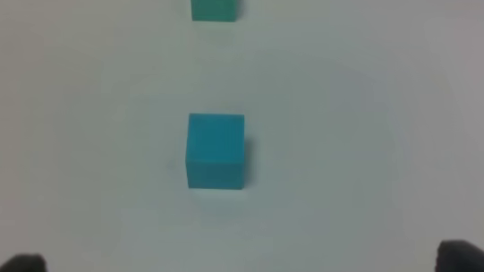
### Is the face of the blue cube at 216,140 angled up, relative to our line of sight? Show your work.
Normal (right, down, forward): (0.06, -0.55, -0.83)
Result: Yes

